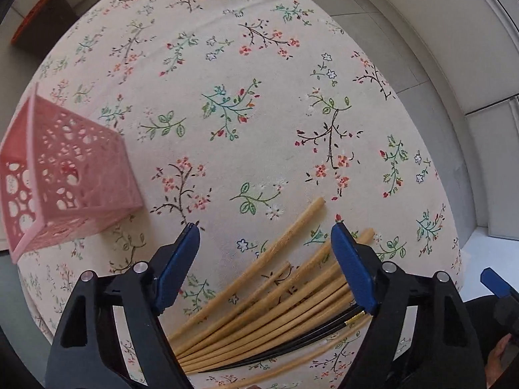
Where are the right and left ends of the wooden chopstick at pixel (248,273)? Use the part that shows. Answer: (322,197) and (169,339)
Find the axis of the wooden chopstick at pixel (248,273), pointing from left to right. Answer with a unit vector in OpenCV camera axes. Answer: x=0.69, y=-0.72, z=-0.01
